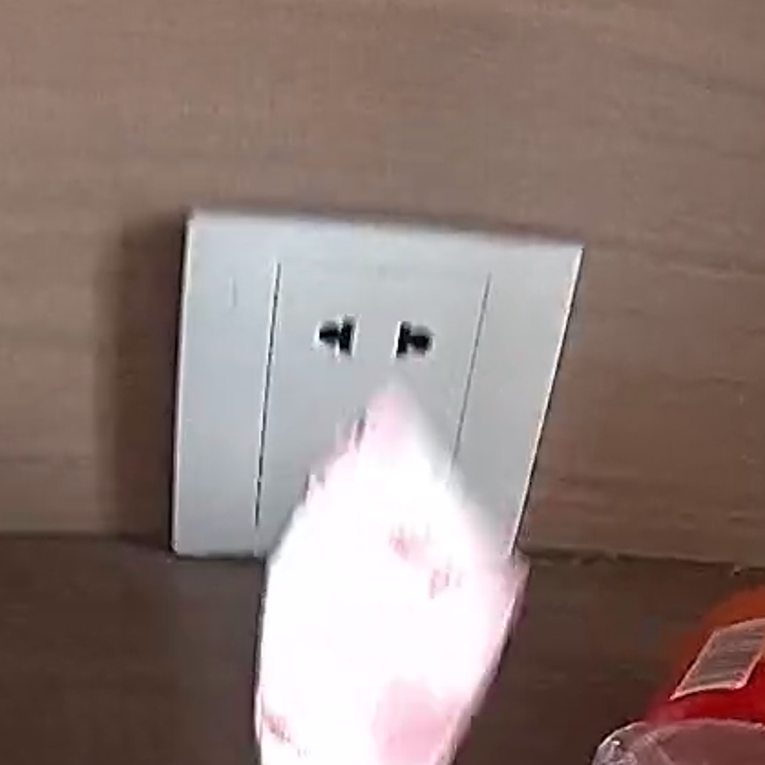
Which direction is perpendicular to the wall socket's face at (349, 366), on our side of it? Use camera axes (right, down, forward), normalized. (0.10, 0.41, -0.91)
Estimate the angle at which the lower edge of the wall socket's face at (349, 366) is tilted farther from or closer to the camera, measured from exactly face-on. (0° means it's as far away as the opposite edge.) Farther by 23 deg.
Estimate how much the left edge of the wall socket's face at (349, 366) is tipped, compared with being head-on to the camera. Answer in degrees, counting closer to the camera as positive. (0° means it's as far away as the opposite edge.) 5
